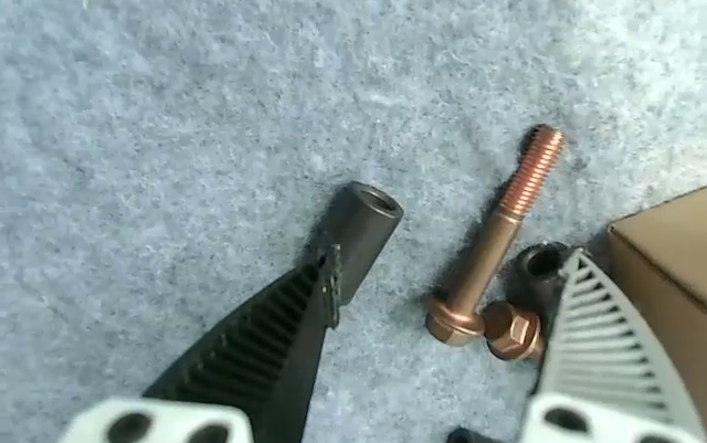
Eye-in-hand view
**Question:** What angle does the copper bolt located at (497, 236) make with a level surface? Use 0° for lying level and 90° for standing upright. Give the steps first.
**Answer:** Ends: upper (553, 128); lower (443, 342)
Axis, lower to upper (right, down, forward): [0.38, -0.88, -0.29]
Up: [0.14, 0.43, -0.89]
Result: 4 degrees

